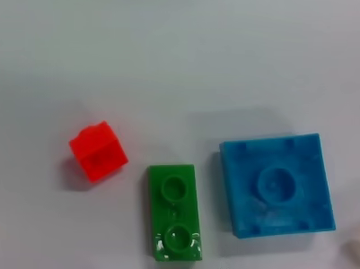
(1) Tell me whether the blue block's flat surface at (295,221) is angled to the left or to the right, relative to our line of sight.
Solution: to the right
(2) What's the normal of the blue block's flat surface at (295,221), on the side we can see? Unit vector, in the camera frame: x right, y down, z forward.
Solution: [0.09, -0.08, -0.99]
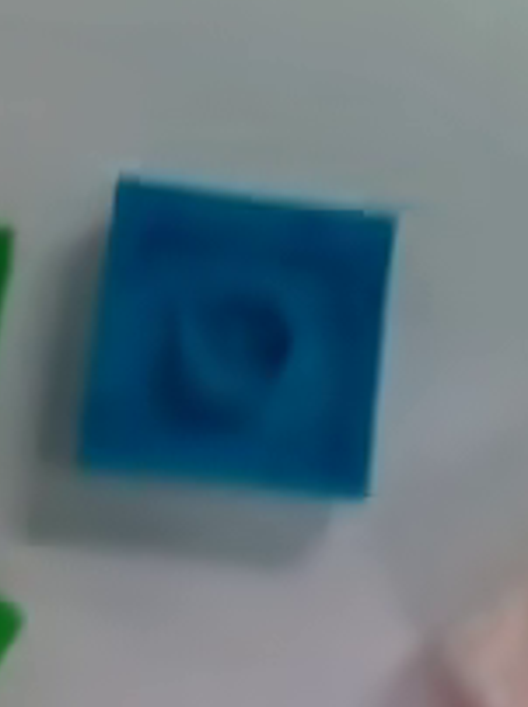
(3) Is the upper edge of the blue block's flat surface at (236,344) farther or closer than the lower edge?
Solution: farther
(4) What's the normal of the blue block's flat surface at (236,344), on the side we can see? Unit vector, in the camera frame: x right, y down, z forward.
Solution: [0.07, -0.16, -0.99]
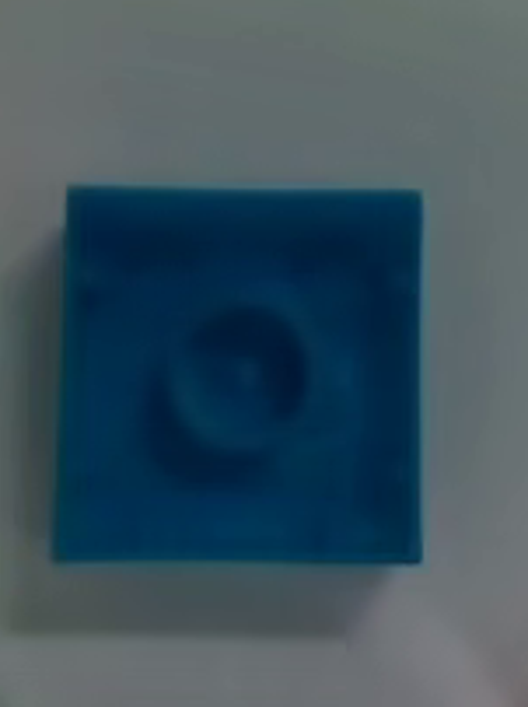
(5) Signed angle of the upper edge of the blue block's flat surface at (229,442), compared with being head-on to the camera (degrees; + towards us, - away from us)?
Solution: 2
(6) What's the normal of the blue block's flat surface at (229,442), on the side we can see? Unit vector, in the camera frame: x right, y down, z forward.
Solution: [-0.03, 0.00, -1.00]
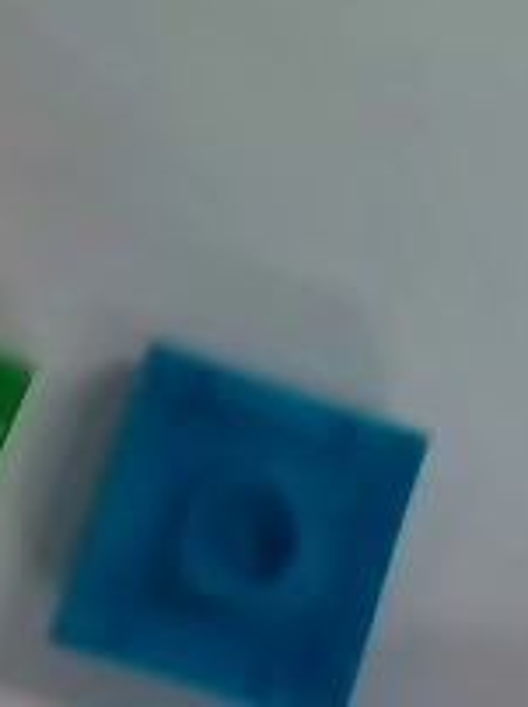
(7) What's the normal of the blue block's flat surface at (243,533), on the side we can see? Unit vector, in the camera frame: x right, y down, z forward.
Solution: [0.11, 0.01, -0.99]
